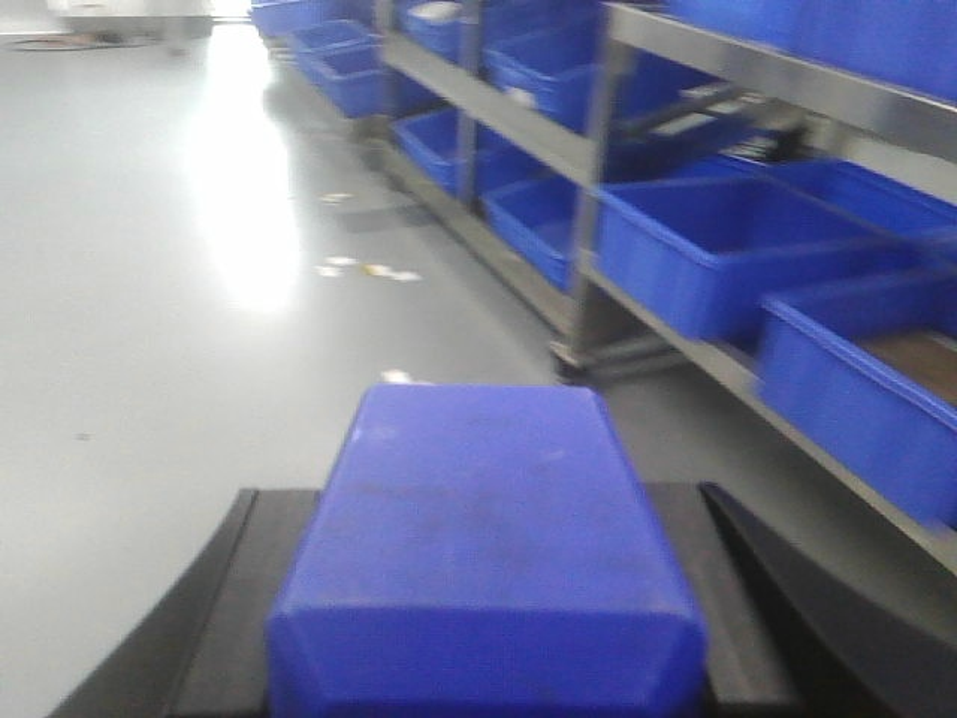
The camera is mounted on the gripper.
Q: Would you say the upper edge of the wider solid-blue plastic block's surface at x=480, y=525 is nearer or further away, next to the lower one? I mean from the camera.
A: further away
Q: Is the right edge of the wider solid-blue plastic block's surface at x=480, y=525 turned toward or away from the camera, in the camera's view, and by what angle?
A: away by 1 degree
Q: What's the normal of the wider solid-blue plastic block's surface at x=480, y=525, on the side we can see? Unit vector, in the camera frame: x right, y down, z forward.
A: x=0.01, y=-0.91, z=-0.42
